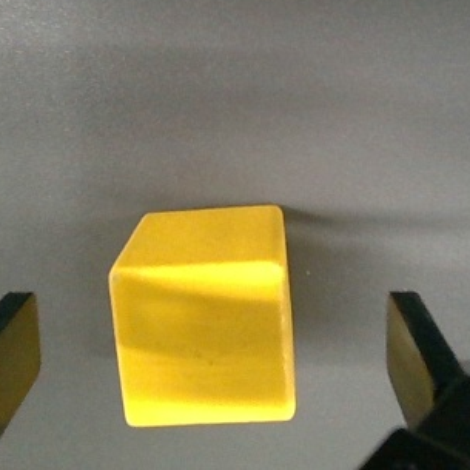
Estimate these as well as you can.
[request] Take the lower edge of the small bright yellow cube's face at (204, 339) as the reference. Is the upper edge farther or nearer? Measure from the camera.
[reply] nearer
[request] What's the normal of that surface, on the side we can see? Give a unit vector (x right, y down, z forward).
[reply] x=-0.05, y=0.32, z=-0.95
